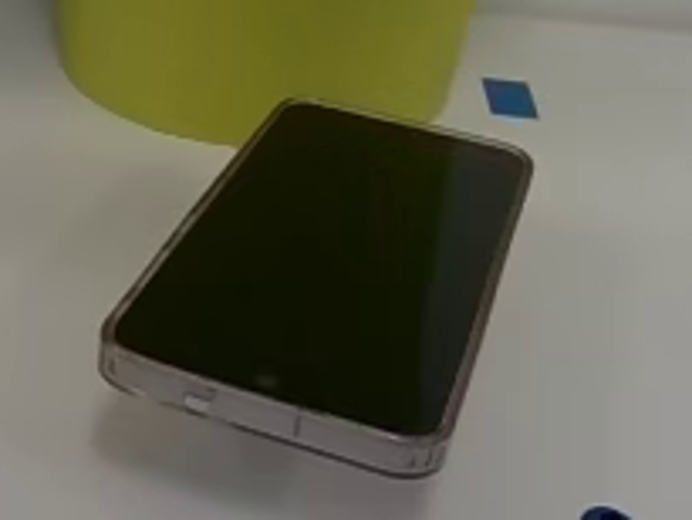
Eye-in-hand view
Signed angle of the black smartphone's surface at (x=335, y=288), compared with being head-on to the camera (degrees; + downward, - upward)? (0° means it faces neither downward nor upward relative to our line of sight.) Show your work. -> Normal (right, down, forward): x=0.17, y=-0.85, z=-0.50
Result: -58
